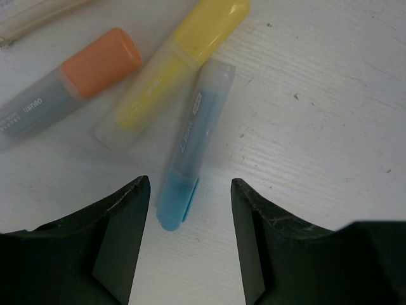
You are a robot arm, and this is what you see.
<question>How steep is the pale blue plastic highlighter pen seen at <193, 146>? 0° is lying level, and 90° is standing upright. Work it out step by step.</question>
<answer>Ends: upper <220, 61>; lower <166, 230>
Axis, lower to upper (right, down, forward): [0.31, -0.92, -0.24]
Up: [0.03, 0.35, -0.94]
Result: 5 degrees</answer>
